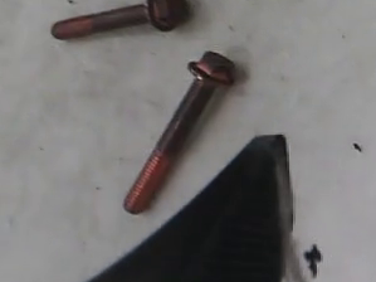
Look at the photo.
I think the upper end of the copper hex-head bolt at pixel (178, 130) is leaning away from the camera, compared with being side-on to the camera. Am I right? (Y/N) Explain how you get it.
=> Ends: upper (221, 55); lower (131, 213)
Axis, lower to upper (right, down, forward): x=0.43, y=-0.82, z=-0.39
Result: N
